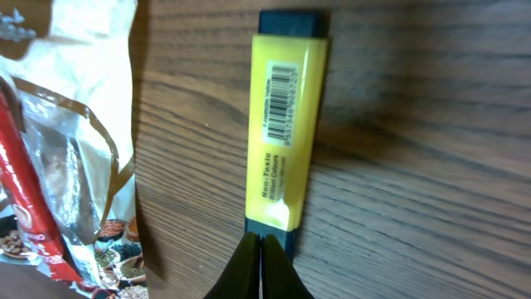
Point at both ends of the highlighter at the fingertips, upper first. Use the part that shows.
(x=295, y=10) and (x=267, y=256)
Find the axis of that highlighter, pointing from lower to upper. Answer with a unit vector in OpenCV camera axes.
(0.08, -0.92, -0.39)
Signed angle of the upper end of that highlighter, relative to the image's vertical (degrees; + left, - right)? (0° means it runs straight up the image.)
-6
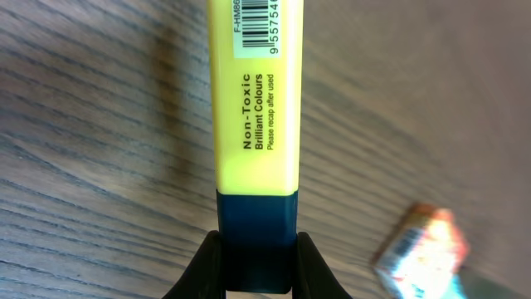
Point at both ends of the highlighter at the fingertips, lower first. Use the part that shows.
(x=263, y=293) and (x=255, y=0)
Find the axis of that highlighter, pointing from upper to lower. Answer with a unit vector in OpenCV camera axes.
(0.02, 0.97, 0.24)
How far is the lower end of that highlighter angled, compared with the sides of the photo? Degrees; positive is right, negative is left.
2
